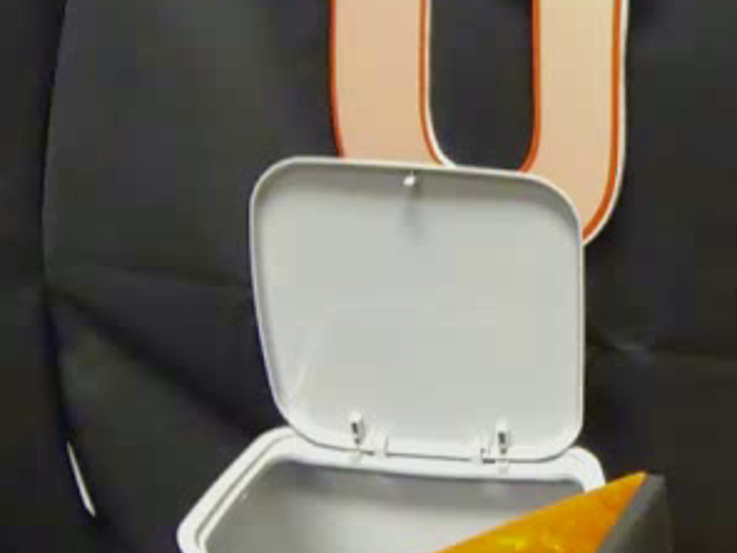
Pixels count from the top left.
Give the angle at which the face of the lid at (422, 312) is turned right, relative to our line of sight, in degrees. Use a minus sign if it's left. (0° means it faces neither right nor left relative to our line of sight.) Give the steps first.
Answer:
Normal (right, down, forward): [-0.19, 0.28, -0.94]
Result: -7
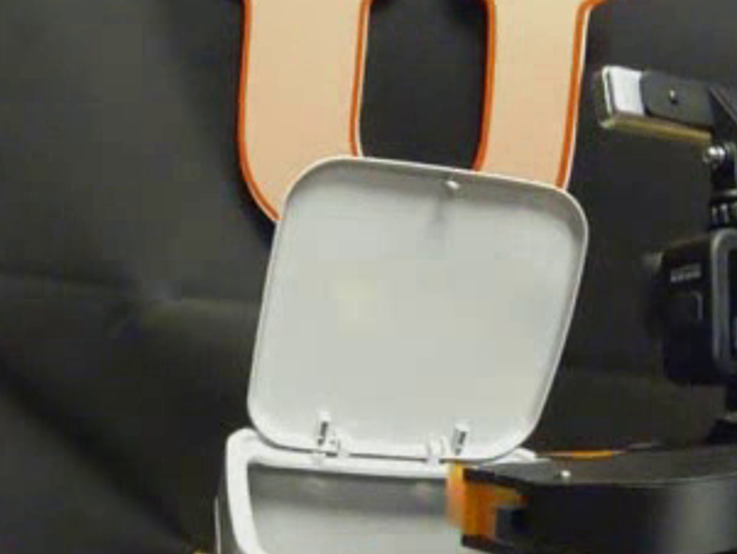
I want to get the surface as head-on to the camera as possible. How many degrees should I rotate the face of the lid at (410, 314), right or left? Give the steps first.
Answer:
Normal (right, down, forward): [0.23, 0.24, -0.94]
Result: turn it 17° left
